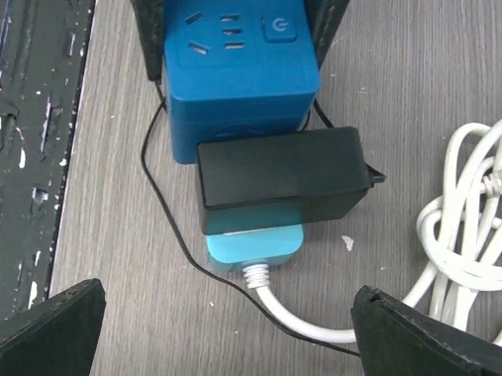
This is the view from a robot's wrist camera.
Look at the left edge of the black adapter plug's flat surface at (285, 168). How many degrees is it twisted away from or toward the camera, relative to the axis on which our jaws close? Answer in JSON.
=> {"direction": "toward", "degrees": 4}
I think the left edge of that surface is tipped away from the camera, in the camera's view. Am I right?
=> nope
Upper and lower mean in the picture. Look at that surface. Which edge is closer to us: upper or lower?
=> the lower edge
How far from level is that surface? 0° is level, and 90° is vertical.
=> 6 deg
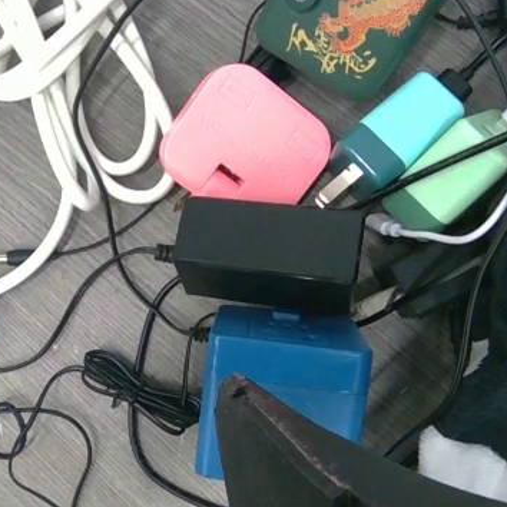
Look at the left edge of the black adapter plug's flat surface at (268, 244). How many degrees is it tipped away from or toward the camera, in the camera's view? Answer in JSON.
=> {"direction": "away", "degrees": 2}
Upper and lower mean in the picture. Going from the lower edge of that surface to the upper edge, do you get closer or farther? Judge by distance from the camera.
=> farther
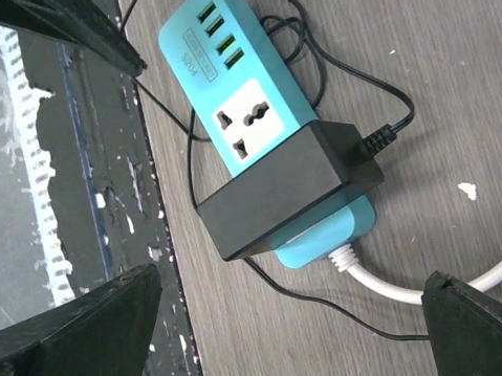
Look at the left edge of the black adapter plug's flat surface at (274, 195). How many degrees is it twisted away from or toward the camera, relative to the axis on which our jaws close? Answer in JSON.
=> {"direction": "away", "degrees": 26}
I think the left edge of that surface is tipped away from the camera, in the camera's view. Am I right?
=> yep
